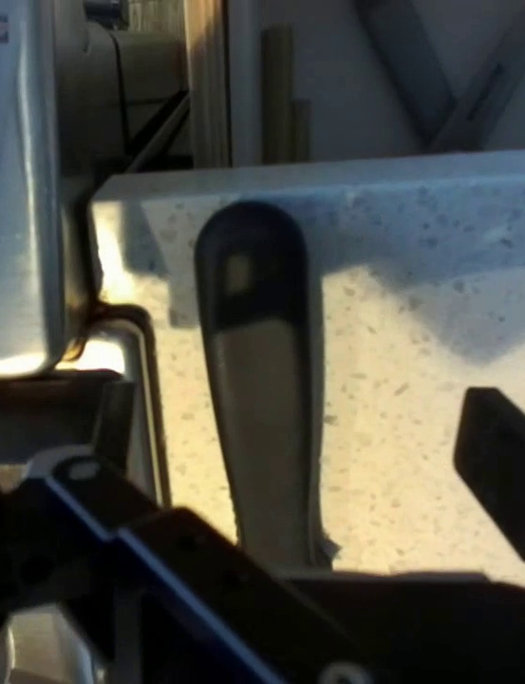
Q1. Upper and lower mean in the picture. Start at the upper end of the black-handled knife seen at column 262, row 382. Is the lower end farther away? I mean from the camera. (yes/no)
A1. yes

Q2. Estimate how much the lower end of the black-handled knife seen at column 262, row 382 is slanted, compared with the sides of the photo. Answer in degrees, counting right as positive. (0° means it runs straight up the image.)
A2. 4

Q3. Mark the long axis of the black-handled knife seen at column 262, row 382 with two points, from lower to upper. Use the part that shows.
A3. column 276, row 570 and column 248, row 201

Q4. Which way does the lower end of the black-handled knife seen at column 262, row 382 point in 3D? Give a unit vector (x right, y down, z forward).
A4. (0.07, 0.91, 0.41)

